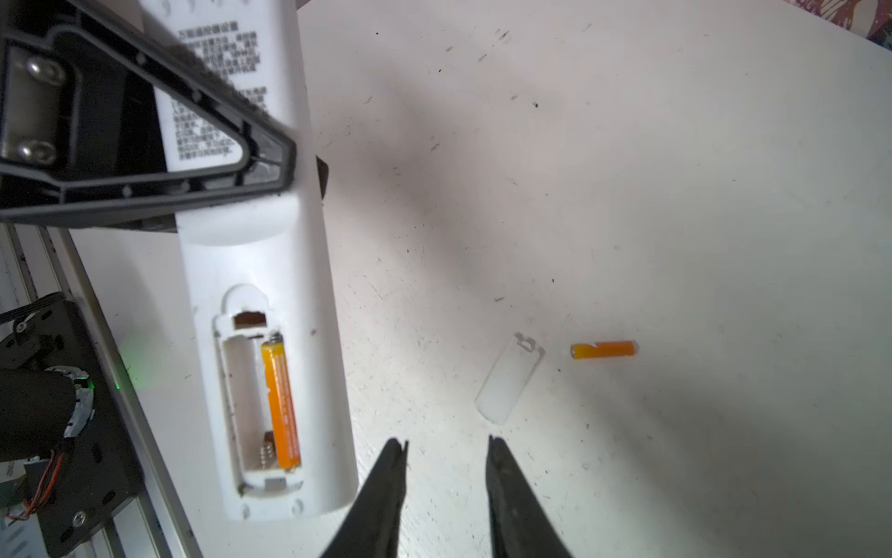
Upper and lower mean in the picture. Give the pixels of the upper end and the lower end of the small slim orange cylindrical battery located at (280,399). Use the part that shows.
(271,335) and (290,468)
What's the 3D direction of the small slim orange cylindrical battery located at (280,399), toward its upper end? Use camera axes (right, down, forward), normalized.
[-0.11, -0.99, -0.07]
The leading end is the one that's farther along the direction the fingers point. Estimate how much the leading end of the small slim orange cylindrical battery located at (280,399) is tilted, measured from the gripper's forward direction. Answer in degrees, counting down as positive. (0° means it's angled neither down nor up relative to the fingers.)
-66
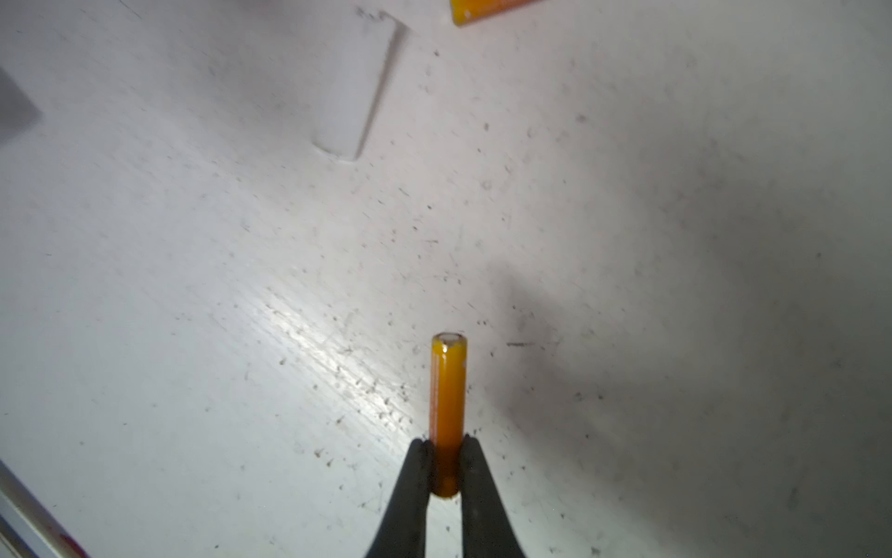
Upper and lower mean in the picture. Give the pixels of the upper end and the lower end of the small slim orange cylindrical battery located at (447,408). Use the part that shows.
(449,332) and (445,497)
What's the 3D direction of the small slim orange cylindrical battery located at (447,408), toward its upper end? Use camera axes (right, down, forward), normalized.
[0.03, -1.00, -0.02]
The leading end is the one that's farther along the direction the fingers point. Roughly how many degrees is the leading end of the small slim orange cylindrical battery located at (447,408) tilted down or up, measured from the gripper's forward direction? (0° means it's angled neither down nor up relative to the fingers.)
up by 63 degrees
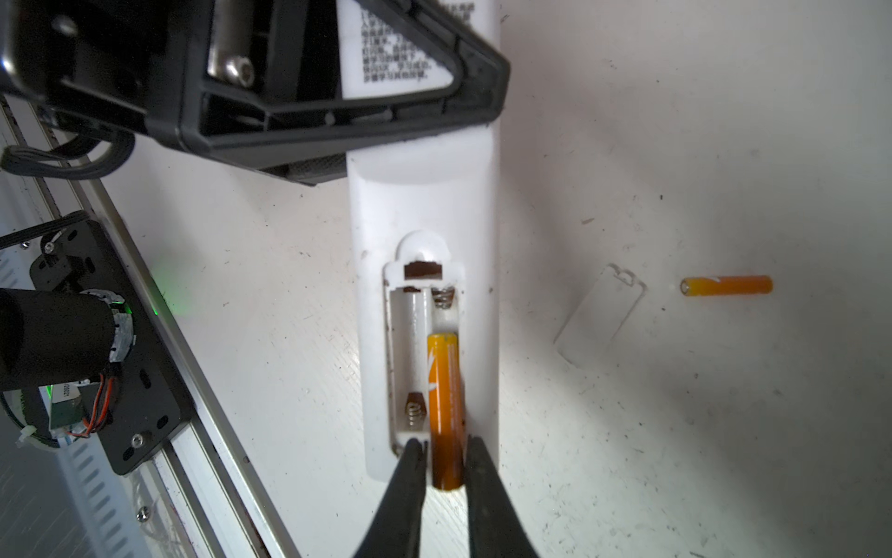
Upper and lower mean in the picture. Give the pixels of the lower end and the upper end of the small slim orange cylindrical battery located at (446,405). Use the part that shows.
(451,489) and (441,333)
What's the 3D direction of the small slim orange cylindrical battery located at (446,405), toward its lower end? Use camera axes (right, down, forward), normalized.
[0.07, 0.99, -0.13]
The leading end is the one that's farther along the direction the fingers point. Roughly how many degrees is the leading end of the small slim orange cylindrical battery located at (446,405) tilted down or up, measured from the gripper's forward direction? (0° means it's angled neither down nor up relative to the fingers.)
up by 55 degrees
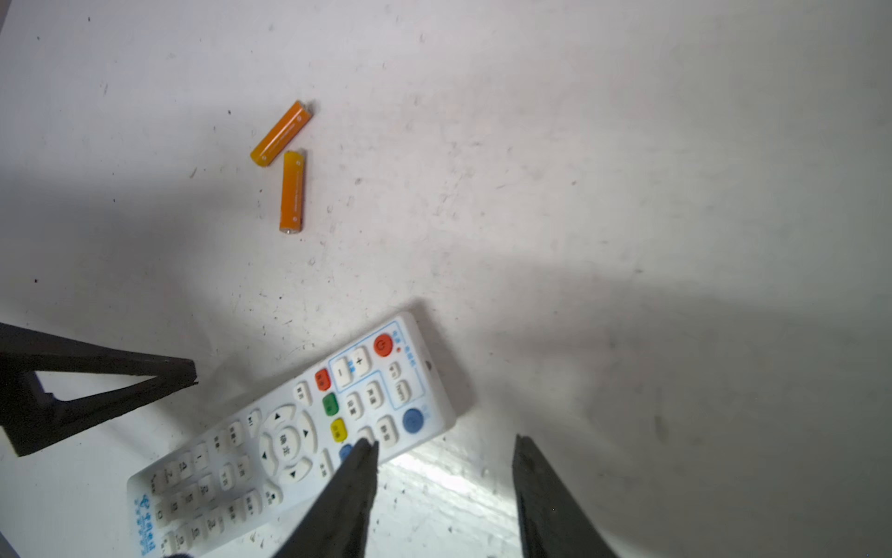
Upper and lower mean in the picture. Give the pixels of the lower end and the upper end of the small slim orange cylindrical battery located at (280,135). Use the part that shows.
(255,163) and (305,107)
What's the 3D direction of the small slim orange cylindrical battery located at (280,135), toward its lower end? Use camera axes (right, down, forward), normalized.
[-0.75, 0.64, 0.15]
